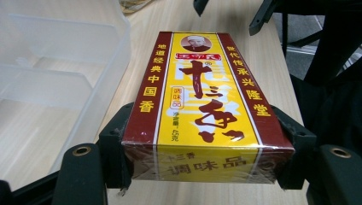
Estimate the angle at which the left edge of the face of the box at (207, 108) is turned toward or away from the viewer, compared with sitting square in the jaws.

Toward the viewer by 1°

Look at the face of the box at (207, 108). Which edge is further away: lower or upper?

The upper edge

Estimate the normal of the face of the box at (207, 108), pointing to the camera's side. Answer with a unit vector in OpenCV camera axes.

x=0.02, y=-0.75, z=-0.66

